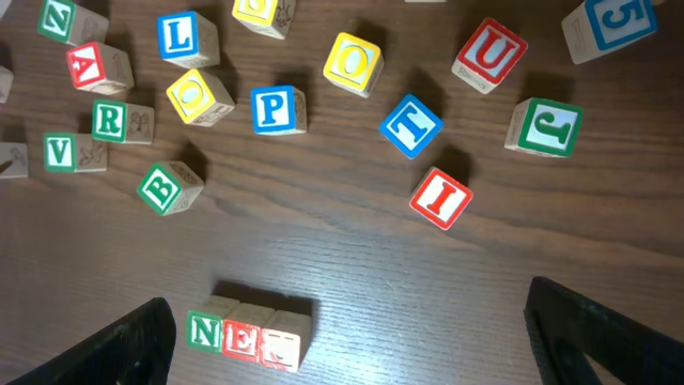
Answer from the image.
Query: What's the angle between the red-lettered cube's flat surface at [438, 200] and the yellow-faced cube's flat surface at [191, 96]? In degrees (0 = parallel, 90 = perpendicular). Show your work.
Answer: Normal (right, down, forward): x=-0.19, y=0.10, z=-0.98
Other normal: x=-0.20, y=0.11, z=-0.97
Result: 1 degree.
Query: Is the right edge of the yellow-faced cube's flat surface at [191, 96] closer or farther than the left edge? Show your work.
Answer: Normal (right, down, forward): x=-0.20, y=0.11, z=-0.97
Result: Closer.
